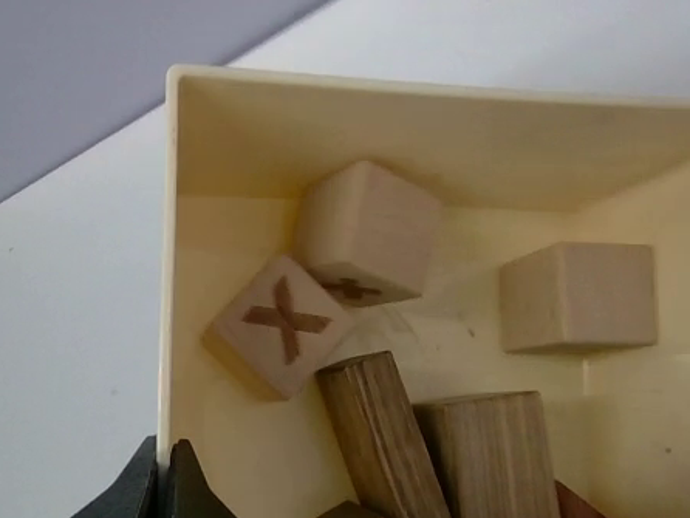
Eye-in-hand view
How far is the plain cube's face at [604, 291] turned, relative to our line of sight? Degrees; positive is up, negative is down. 13
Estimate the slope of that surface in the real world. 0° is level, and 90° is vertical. 37 degrees
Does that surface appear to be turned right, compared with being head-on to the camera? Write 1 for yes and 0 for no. 1
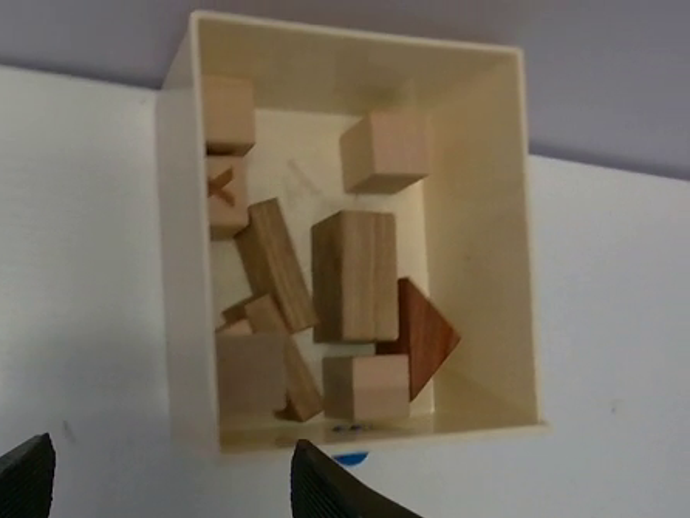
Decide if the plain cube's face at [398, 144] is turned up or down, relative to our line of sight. up
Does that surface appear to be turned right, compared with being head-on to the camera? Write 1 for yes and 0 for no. 1
